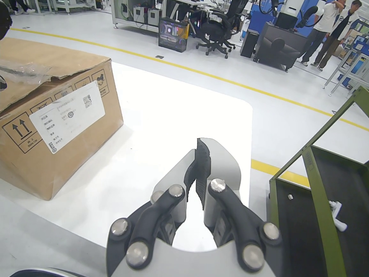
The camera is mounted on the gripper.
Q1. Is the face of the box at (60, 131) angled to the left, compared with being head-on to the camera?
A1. no

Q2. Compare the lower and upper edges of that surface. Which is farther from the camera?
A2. the lower edge

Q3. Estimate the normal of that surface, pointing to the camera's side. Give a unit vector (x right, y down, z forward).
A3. x=0.94, y=0.31, z=-0.16

